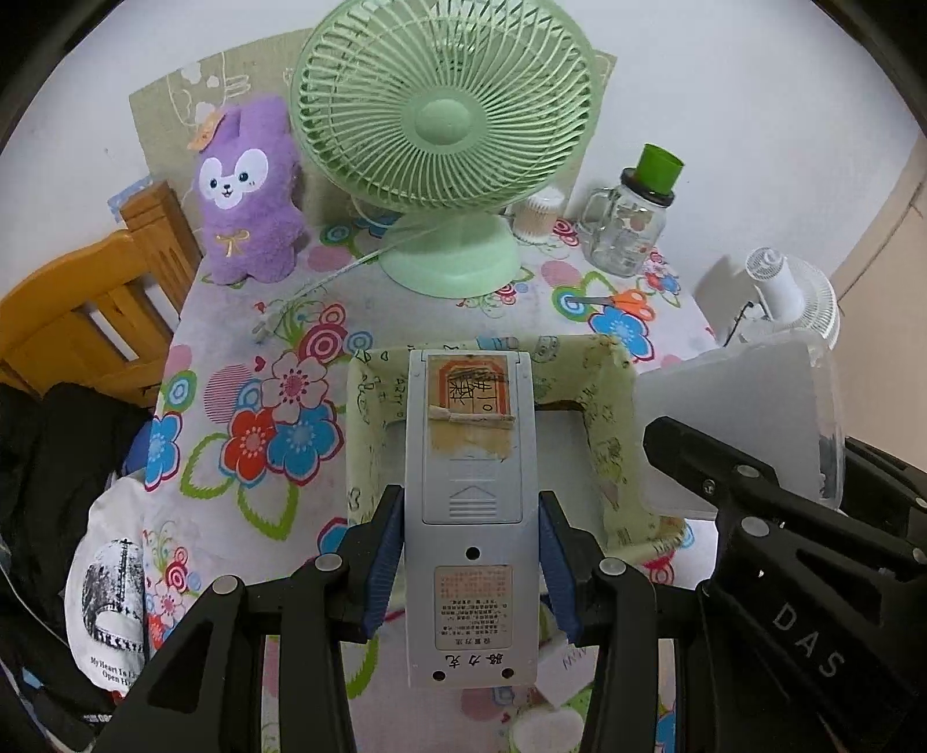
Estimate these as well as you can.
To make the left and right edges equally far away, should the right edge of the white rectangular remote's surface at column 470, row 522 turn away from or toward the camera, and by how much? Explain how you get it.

Normal (right, down, forward): [0.06, -0.35, -0.93]
Result: Turn it 5° toward the camera.

